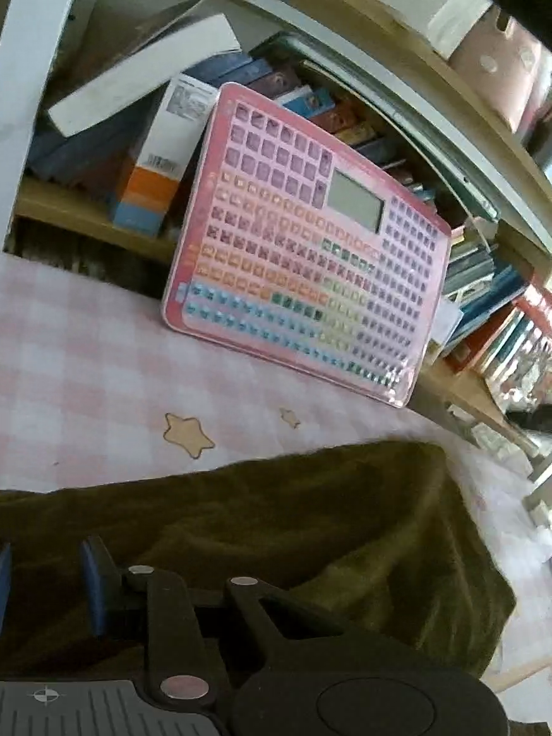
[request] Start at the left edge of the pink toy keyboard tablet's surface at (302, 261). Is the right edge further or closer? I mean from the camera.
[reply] Further.
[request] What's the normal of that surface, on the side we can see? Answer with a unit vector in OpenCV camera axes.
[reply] x=0.53, y=0.26, z=-0.81
